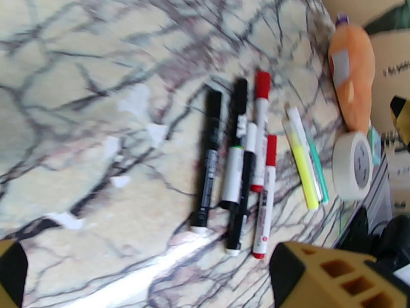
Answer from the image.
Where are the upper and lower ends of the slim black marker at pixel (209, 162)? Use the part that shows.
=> (215, 90) and (200, 233)
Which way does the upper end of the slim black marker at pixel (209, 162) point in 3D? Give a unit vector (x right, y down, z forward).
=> x=0.10, y=-0.96, z=0.24
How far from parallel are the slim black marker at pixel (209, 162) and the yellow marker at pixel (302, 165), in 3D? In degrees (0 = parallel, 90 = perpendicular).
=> 36°
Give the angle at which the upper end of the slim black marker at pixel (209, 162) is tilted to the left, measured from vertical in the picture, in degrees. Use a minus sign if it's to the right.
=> -6
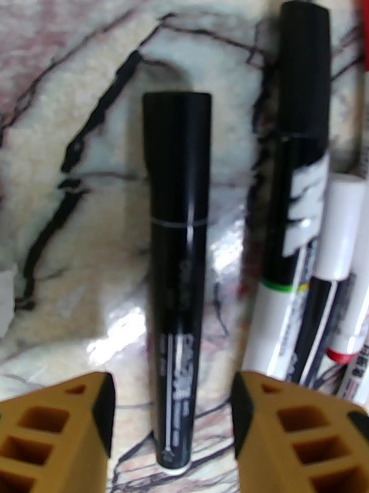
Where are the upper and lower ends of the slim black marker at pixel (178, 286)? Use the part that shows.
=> (181, 91) and (174, 473)
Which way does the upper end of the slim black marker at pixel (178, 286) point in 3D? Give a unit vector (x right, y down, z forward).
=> x=0.02, y=-0.93, z=-0.37
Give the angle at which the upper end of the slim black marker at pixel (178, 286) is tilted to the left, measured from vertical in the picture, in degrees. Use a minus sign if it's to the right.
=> -1
